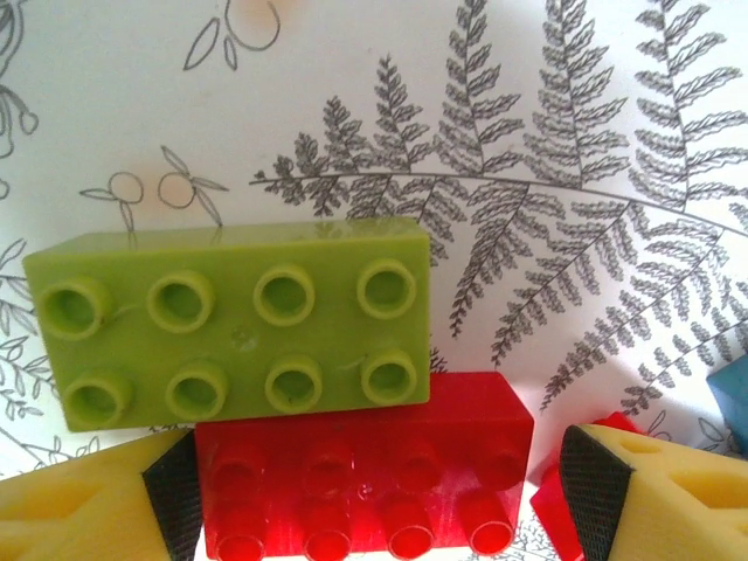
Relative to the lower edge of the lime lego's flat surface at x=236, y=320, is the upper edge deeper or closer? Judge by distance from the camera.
Closer
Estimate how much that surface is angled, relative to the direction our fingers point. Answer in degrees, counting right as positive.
6
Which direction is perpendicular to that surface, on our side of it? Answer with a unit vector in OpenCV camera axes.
(0.09, 0.27, -0.96)
